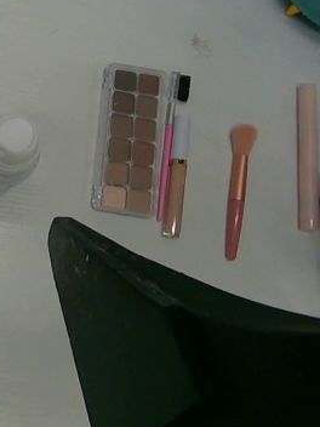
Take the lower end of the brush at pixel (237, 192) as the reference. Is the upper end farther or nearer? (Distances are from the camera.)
farther
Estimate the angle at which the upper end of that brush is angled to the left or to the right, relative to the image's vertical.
5 degrees right
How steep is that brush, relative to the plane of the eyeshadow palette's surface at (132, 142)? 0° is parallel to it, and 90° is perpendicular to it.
0 degrees
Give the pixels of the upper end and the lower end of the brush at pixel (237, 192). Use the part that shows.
(243, 125) and (230, 260)
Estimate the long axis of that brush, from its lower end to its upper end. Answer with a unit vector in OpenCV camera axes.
(0.13, -0.98, 0.18)
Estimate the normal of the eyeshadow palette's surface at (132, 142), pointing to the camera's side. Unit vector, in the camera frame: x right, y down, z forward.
(0.43, -0.11, -0.90)
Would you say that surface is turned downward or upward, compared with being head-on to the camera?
up
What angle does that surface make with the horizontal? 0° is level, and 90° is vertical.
1 degree
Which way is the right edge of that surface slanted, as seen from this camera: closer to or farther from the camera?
farther
